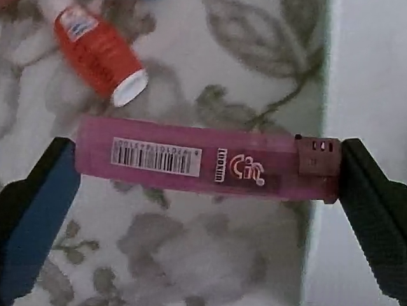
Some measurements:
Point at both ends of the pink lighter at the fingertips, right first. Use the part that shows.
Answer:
(340, 172) and (74, 142)
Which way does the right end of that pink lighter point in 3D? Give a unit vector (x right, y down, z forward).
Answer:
(0.99, 0.12, -0.06)
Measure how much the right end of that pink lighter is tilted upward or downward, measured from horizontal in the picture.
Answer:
6 deg down
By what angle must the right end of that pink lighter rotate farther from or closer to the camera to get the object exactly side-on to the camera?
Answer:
Turn it 3 deg farther from the camera
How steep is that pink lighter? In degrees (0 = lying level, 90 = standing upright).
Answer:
7 deg
